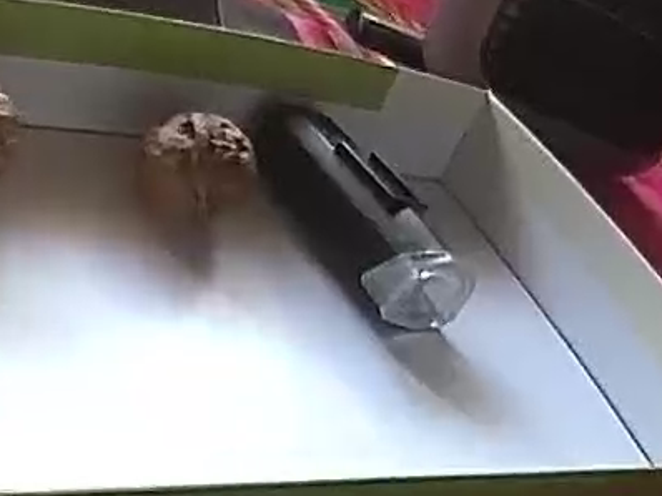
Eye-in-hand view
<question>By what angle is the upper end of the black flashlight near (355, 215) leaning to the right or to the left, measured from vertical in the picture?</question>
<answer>39 deg left.</answer>
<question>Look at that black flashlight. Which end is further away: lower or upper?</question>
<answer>Upper.</answer>
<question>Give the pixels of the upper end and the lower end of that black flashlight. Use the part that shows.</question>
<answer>(264, 105) and (442, 328)</answer>
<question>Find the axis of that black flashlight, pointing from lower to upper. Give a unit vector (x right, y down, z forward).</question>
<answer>[-0.52, -0.68, 0.52]</answer>
